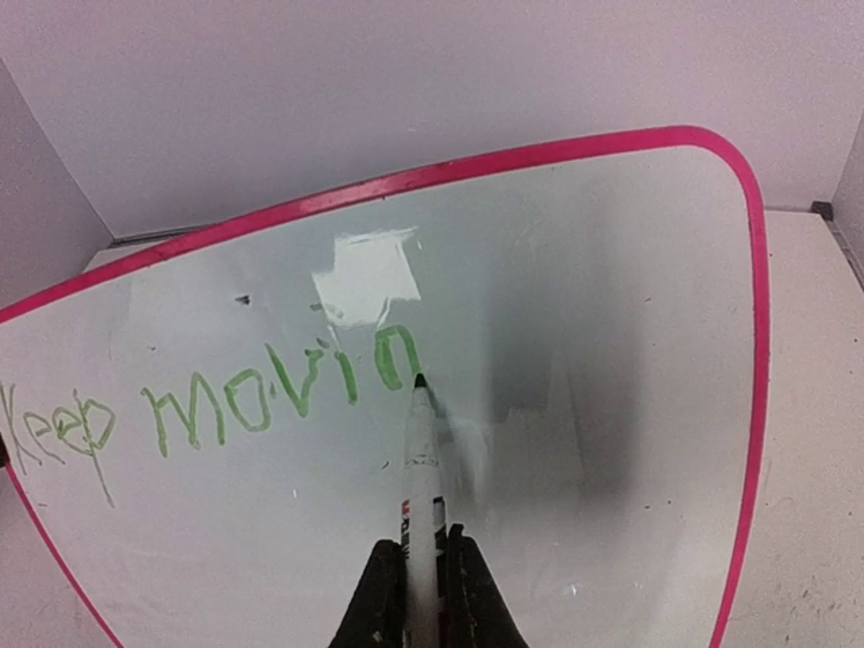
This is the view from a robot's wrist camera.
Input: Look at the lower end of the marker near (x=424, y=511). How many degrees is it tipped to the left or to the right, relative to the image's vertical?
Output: to the right by 1°
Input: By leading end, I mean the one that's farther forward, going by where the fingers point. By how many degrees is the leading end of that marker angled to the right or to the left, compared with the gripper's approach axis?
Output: 0°
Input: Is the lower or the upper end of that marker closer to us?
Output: the lower end
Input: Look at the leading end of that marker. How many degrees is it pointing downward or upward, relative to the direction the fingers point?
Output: downward by 3°
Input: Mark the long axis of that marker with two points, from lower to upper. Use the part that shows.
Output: (x=426, y=647) and (x=422, y=374)
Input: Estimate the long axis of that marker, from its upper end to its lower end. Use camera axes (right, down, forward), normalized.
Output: [0.03, 0.39, -0.92]
